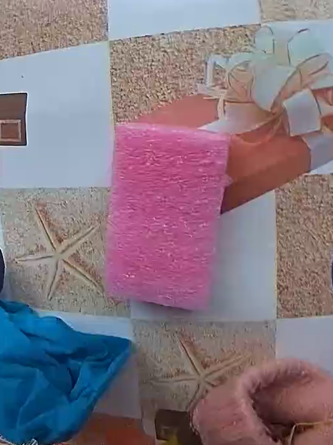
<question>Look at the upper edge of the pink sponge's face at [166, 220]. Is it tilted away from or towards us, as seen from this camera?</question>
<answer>Towards.</answer>
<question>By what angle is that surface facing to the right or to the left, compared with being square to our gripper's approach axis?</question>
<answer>12° left.</answer>
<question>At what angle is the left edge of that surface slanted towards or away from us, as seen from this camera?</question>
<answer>11° away.</answer>
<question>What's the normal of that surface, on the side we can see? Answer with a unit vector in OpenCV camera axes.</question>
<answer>x=-0.18, y=0.21, z=-0.96</answer>
